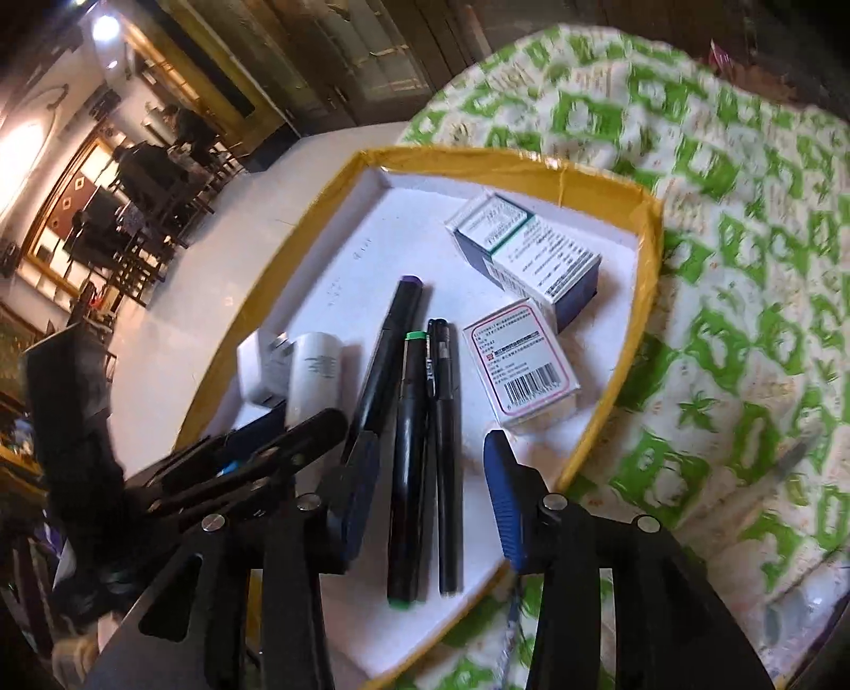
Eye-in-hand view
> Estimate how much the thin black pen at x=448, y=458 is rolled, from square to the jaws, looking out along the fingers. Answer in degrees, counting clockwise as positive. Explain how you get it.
Ends: upper x=443, y=318; lower x=450, y=595
Axis, lower to upper (right, down, forward): x=-0.01, y=-0.91, z=0.41
Fingers: x=0.01, y=-0.21, z=0.98
Result: -1
